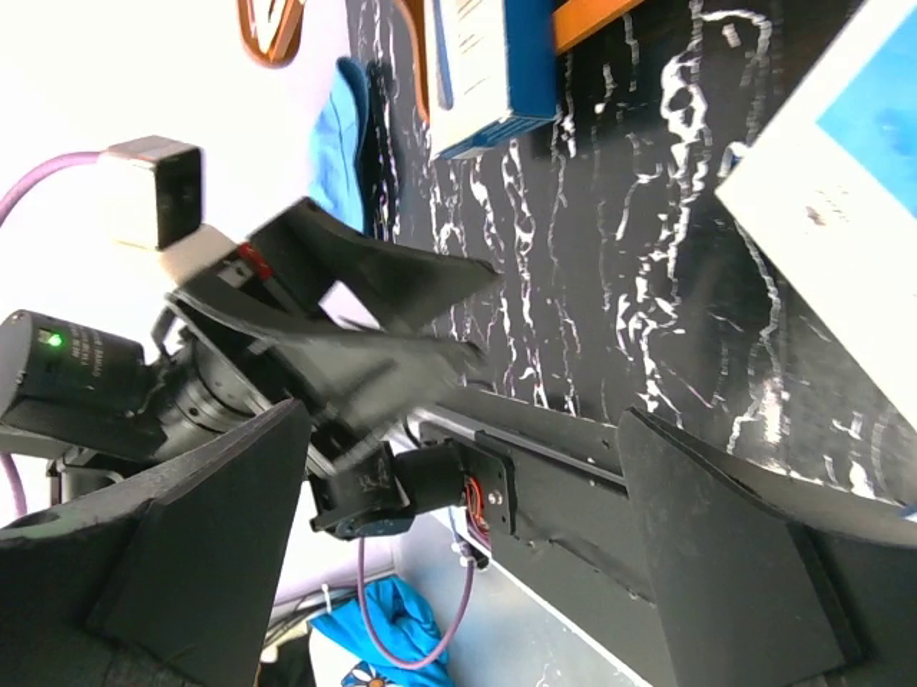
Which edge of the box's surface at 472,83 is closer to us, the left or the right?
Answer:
the right edge
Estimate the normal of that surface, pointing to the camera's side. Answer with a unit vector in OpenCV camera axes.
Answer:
x=-0.89, y=0.14, z=-0.43
